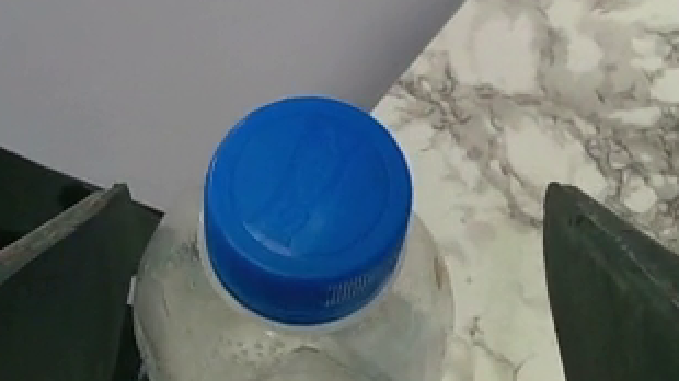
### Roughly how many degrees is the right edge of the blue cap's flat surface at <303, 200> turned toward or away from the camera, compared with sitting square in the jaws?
3 degrees toward.

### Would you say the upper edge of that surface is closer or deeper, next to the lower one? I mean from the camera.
Deeper.

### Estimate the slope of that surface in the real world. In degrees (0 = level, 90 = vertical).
34 degrees.

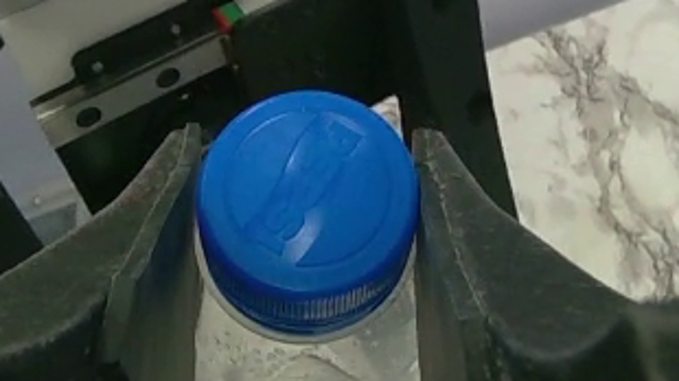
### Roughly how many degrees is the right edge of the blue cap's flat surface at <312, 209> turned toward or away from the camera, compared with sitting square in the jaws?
0 degrees.

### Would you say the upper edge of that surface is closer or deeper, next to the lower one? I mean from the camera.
Deeper.

